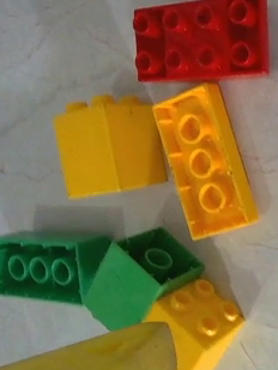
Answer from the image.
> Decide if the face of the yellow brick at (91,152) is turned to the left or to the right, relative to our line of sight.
Left
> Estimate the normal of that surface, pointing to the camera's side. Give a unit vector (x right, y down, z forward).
x=-0.67, y=0.13, z=-0.73
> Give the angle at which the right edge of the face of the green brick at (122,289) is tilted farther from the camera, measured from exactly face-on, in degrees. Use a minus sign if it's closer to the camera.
-46
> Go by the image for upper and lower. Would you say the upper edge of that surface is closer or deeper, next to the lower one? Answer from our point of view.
Closer
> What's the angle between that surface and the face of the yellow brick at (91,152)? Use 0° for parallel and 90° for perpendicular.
1 deg
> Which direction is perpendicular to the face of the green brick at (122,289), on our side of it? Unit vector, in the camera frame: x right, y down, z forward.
x=-0.68, y=0.14, z=-0.72
